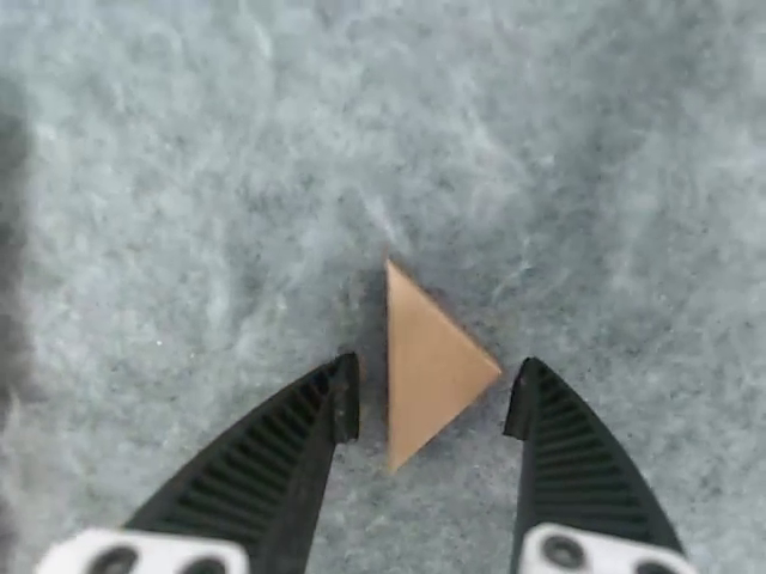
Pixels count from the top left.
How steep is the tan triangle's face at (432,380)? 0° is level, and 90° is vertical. 5 deg
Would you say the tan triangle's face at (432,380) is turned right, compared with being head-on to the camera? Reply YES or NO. YES
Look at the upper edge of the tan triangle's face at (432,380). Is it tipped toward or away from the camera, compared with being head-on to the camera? Toward
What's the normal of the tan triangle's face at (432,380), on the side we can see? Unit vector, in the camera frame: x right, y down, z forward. [0.08, 0.27, -0.96]
